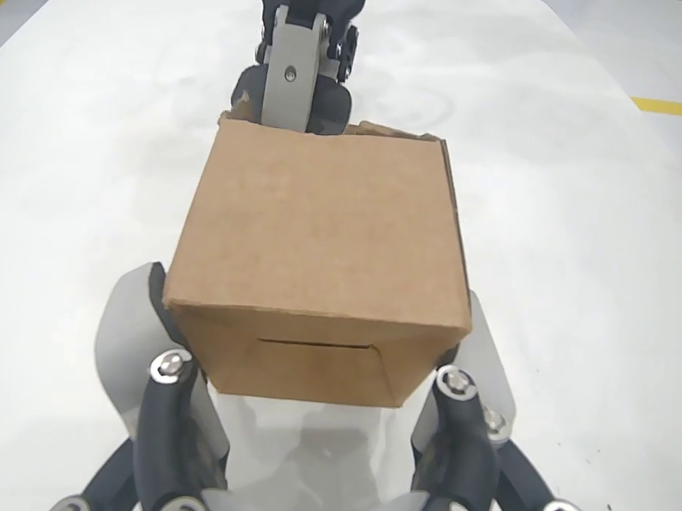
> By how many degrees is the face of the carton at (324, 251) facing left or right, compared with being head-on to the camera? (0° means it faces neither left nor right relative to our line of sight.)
Right by 5°.
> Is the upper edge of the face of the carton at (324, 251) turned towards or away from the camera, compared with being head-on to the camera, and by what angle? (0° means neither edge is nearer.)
Away by 37°.
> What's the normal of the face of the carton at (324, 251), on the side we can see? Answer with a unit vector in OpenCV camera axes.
x=0.11, y=-0.60, z=-0.80
